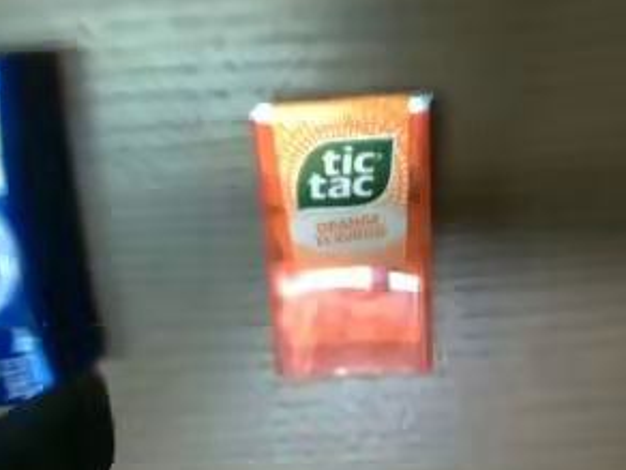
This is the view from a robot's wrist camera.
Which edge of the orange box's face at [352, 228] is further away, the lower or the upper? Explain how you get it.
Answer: Normal (right, down, forward): (-0.02, 0.31, -0.95)
Result: lower
